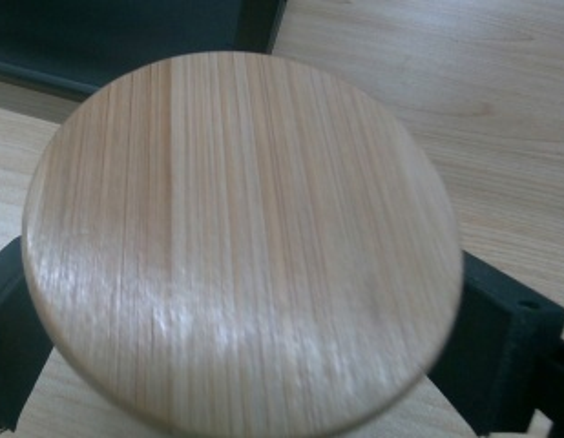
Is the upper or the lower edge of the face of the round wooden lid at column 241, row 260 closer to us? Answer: the lower edge
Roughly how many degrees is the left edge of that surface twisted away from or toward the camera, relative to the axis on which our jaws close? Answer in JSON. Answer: {"direction": "toward", "degrees": 1}
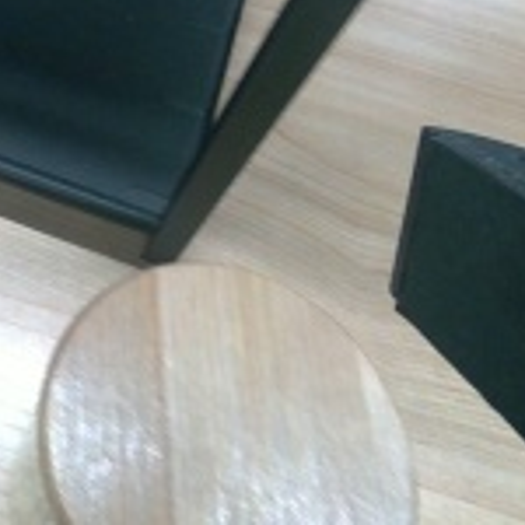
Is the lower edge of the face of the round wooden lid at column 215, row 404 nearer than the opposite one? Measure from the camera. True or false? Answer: true
